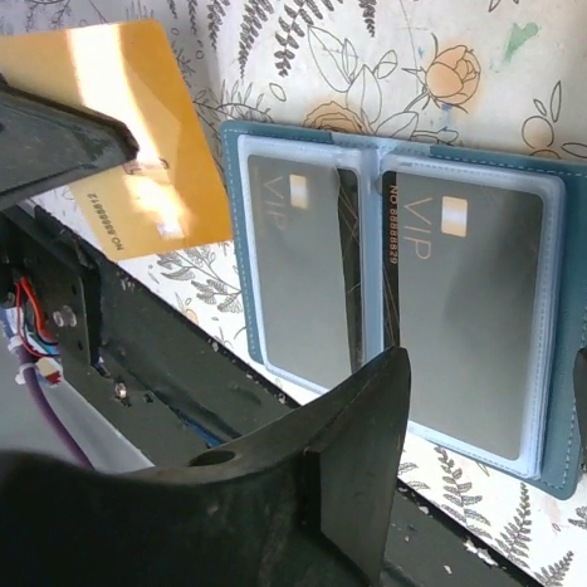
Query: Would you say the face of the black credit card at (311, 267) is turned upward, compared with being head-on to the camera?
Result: no
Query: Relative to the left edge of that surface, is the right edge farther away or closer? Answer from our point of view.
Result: closer
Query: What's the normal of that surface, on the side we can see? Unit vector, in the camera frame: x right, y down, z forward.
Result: (-0.75, 0.28, -0.60)
